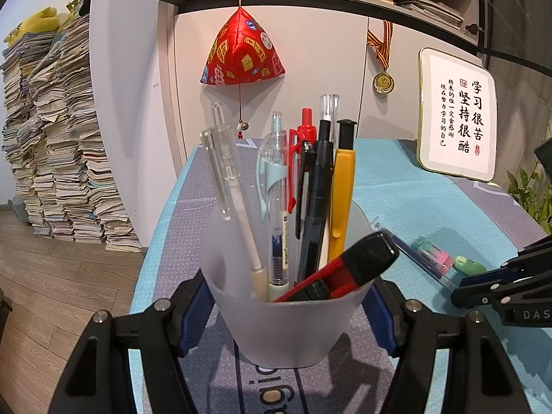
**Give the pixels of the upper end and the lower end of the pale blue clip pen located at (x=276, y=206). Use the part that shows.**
(x=273, y=112) and (x=280, y=300)

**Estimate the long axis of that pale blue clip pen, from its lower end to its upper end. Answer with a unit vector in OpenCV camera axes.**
[-0.04, -1.00, -0.09]

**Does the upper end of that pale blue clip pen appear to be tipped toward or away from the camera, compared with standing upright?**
Away.

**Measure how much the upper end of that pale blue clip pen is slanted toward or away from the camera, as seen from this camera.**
Toward by 6 degrees.

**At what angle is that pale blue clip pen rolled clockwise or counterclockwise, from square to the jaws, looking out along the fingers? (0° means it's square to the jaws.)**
Counterclockwise by 2 degrees.

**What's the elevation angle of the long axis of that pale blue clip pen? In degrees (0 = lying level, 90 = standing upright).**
57 degrees.

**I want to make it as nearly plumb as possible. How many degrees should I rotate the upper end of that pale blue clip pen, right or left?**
Turn it right by 3 degrees.

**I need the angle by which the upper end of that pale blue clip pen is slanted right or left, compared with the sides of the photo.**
Left by 2 degrees.

